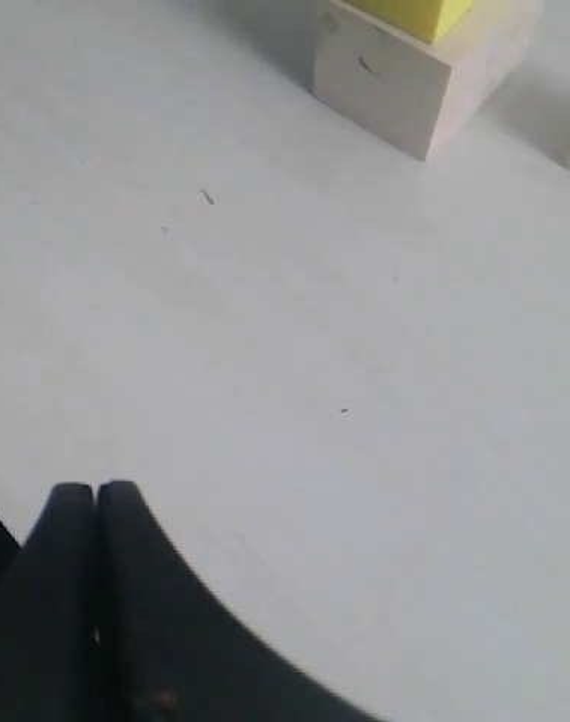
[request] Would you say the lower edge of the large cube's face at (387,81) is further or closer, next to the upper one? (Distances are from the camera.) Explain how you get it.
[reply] Normal (right, down, forward): x=-0.68, y=0.69, z=-0.26
Result: Further
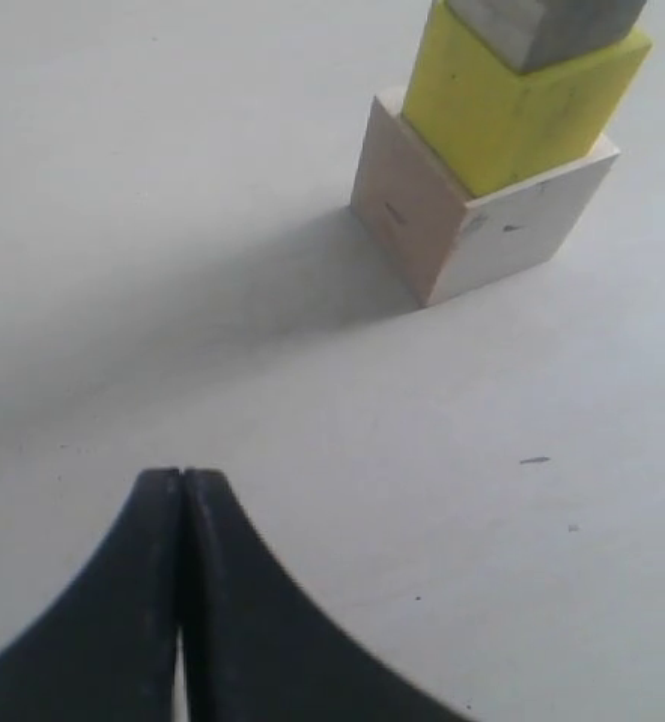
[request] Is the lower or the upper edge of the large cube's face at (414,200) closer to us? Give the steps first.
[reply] Normal (right, down, forward): x=-0.86, y=0.37, z=-0.34
Result: The upper edge
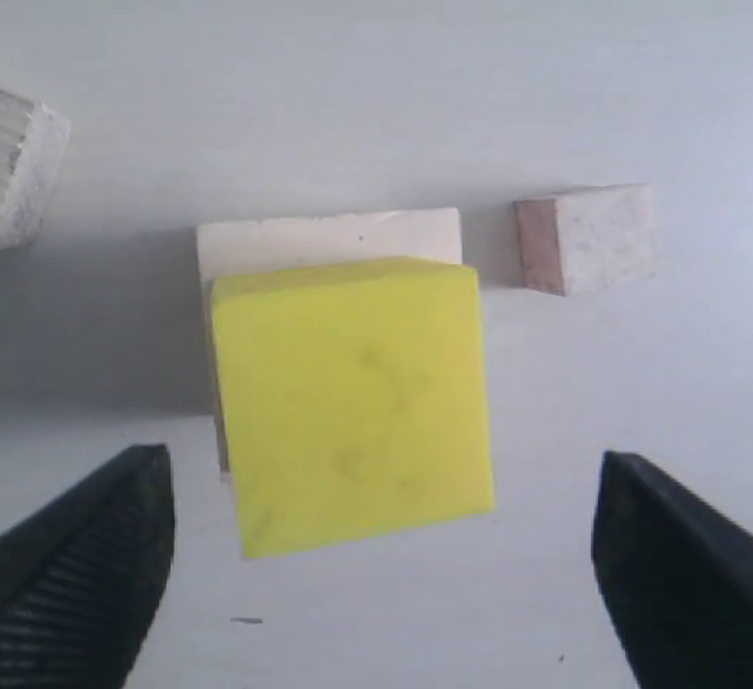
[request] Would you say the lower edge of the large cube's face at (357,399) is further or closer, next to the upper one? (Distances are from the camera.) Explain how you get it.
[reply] Normal (right, down, forward): x=0.19, y=0.16, z=-0.97
Result: Further
